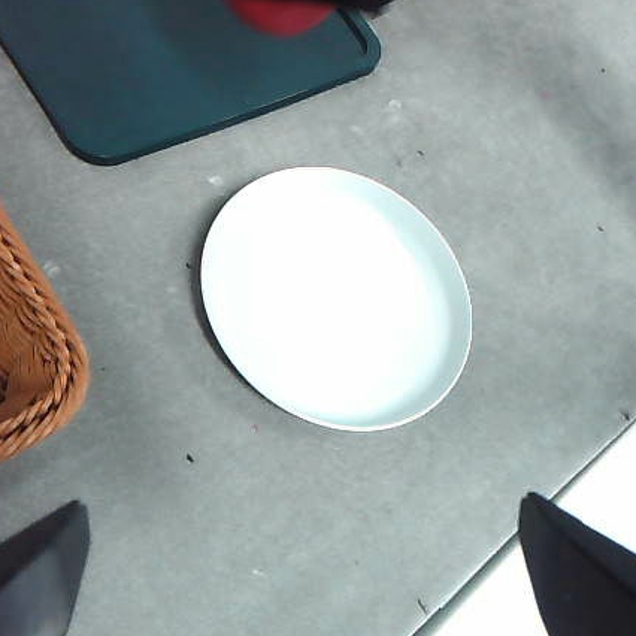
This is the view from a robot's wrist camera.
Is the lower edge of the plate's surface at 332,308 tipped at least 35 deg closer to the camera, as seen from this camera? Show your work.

Normal (right, down, forward): x=0.34, y=-0.40, z=-0.85
Result: no

